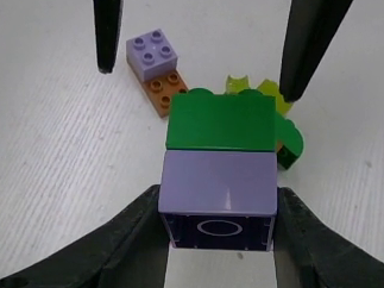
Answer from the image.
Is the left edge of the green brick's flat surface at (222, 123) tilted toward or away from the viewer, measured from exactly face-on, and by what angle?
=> 1° away from the viewer.
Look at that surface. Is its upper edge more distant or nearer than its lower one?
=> More distant.
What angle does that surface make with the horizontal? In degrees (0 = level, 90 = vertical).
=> 13°.
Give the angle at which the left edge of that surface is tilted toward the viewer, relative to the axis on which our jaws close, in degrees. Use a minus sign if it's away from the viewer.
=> 1
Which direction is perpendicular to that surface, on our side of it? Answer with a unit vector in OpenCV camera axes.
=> x=-0.07, y=-0.51, z=-0.86
